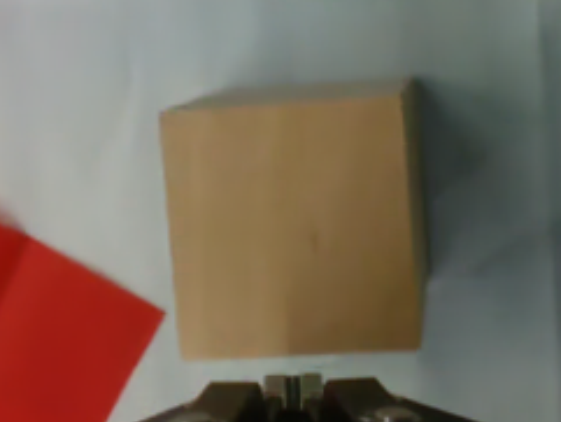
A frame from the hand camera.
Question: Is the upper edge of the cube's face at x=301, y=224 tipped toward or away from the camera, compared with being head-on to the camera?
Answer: Toward.

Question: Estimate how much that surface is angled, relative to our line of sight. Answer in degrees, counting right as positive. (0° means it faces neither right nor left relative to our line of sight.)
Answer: -6

